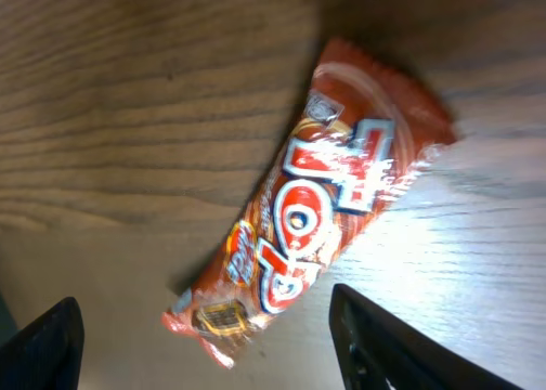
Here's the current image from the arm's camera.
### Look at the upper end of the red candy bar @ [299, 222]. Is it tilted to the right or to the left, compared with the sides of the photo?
To the right

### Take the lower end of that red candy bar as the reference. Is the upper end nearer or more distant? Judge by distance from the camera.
Nearer

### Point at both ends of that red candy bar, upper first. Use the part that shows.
[417, 81] and [192, 349]

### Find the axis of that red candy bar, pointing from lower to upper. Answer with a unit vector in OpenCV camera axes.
[0.50, -0.71, -0.49]

